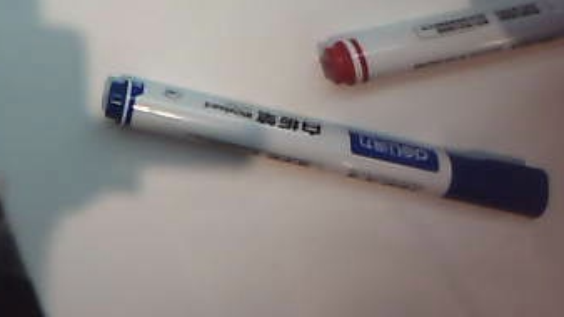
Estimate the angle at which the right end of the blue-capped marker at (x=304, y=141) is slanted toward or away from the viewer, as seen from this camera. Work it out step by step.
Ends: right (x=548, y=195); left (x=103, y=94)
Axis, left to right (right, down, forward): (0.95, 0.18, 0.26)
Result: away by 18 degrees

